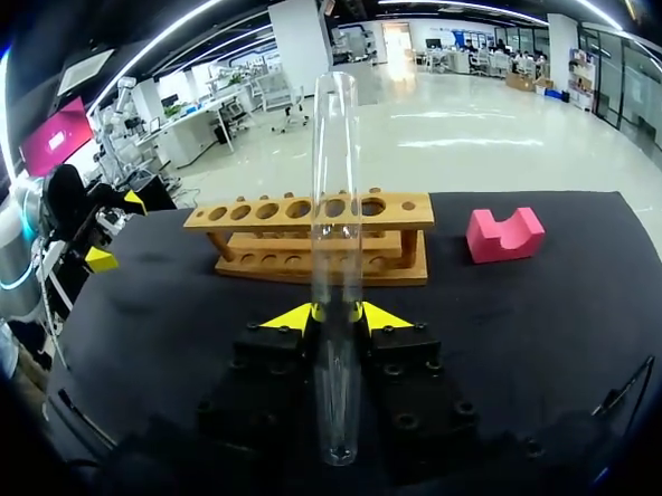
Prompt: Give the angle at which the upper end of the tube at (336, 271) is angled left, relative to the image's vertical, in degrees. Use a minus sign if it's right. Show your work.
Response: Ends: upper (336, 73); lower (340, 465)
Result: 1

